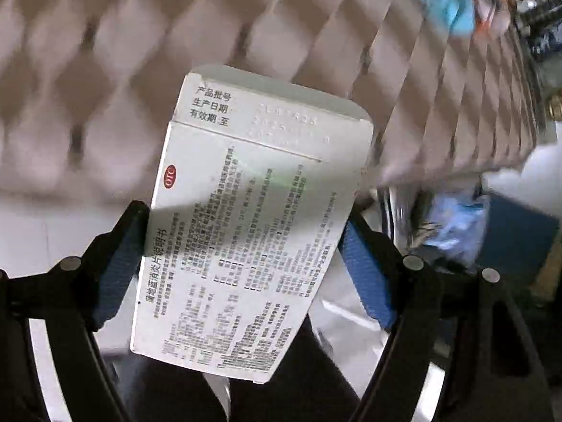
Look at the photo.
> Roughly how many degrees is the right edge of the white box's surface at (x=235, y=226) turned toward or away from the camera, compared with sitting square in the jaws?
2 deg toward.
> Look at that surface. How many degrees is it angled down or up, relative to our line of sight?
23 deg down.
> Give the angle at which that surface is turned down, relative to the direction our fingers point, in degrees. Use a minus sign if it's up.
-12
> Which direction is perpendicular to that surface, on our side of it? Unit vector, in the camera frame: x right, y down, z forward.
[0.11, 0.35, -0.93]
